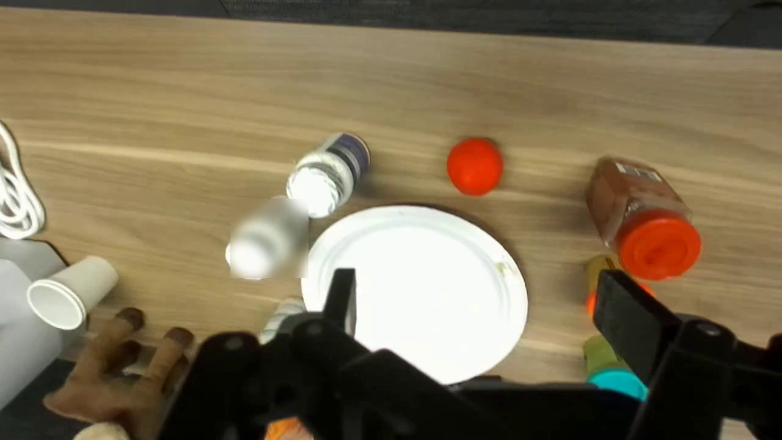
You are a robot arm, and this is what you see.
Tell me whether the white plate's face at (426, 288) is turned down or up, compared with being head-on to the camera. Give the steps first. Normal (right, down, forward): [-0.21, 0.47, -0.86]
Result: Down
